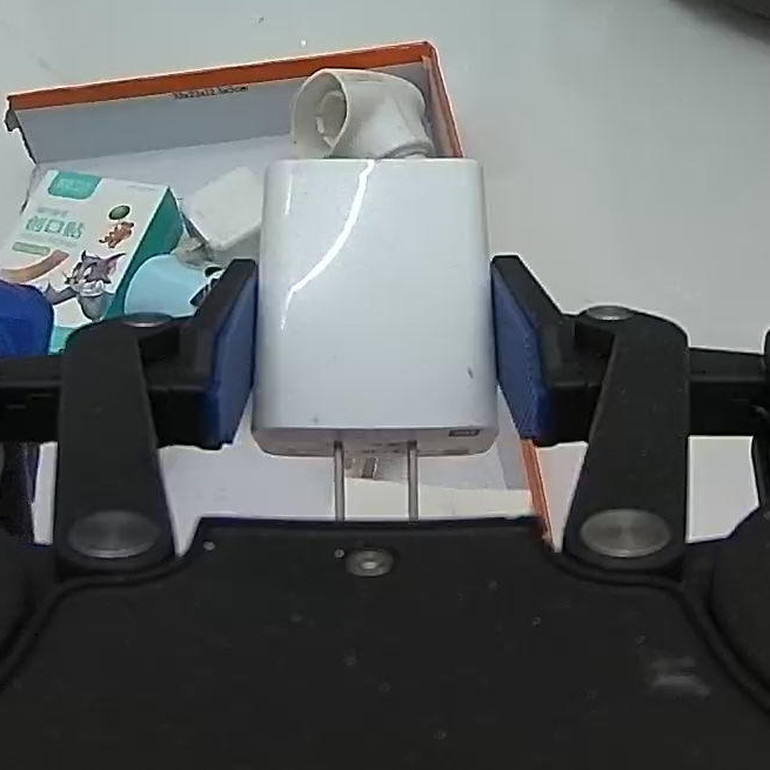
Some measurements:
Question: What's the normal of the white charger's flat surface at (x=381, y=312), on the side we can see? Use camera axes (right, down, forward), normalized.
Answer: x=0.02, y=-0.26, z=-0.96

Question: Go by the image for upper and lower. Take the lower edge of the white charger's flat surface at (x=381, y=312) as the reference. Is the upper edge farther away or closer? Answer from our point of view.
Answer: farther away

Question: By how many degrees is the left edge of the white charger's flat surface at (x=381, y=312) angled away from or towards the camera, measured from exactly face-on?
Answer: 1° towards

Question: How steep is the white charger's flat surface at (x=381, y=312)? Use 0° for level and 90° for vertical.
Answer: 17°

